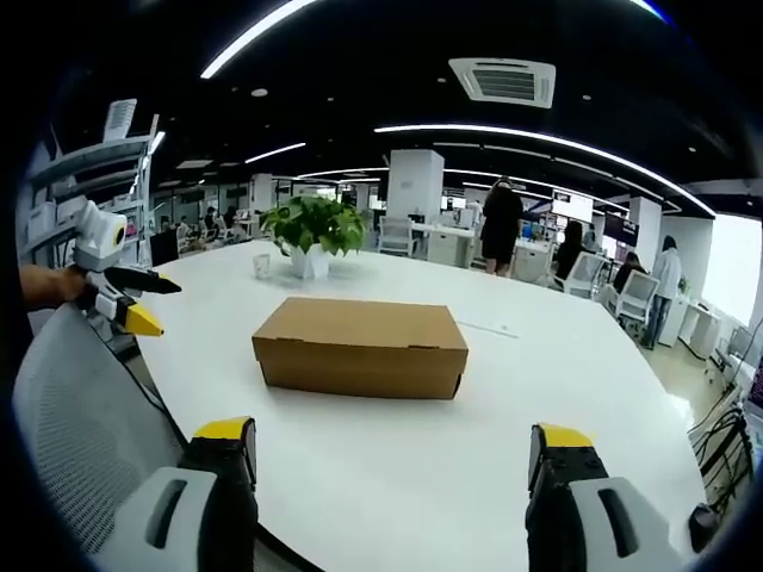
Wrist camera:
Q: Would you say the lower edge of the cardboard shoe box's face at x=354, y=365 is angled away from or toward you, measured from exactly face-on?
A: away
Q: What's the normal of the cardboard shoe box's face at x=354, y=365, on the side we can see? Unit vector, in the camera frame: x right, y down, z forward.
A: [-0.04, 0.34, -0.94]
